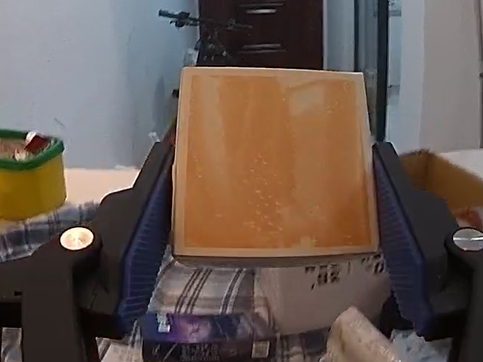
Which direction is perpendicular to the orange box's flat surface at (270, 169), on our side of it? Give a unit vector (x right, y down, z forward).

x=0.07, y=-0.23, z=-0.97

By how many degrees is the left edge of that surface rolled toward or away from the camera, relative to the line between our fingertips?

7° toward.

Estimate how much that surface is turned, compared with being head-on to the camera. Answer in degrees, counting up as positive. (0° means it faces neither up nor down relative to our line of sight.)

15

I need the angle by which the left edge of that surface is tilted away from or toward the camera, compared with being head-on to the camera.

7° toward.

